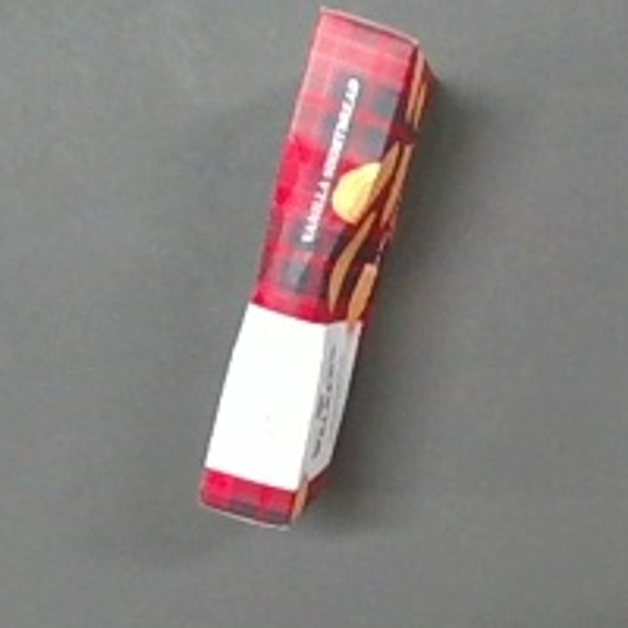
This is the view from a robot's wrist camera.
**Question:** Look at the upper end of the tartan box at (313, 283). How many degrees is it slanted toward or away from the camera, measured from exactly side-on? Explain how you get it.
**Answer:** Ends: upper (377, 27); lower (254, 521)
Axis, lower to upper (right, down, forward): (0.26, -0.96, -0.06)
Result: toward by 2 degrees

